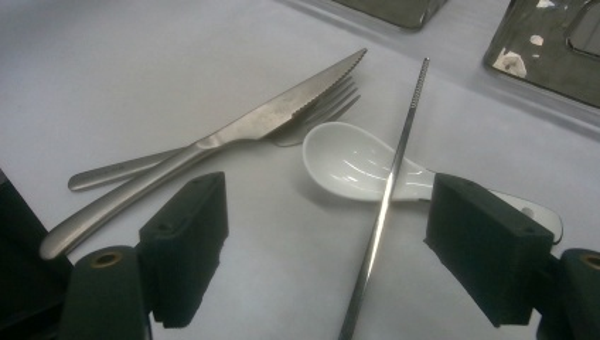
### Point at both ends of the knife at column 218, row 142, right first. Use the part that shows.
column 369, row 58 and column 32, row 246

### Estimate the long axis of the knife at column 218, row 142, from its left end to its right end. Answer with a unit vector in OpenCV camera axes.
x=0.85, y=-0.51, z=0.13

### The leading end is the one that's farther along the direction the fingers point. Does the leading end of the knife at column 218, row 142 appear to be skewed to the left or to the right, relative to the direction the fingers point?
To the right.

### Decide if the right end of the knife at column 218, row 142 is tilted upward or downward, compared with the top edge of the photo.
Upward.

